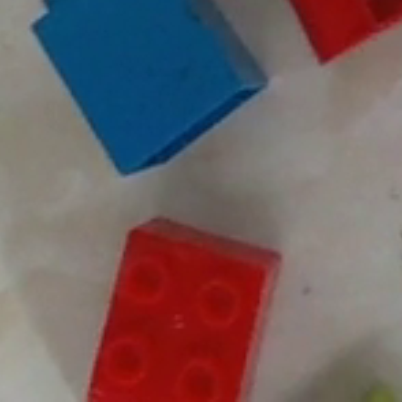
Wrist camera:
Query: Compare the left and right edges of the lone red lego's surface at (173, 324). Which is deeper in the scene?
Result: The left edge
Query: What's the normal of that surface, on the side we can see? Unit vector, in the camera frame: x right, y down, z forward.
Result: (-0.21, 0.04, -0.98)
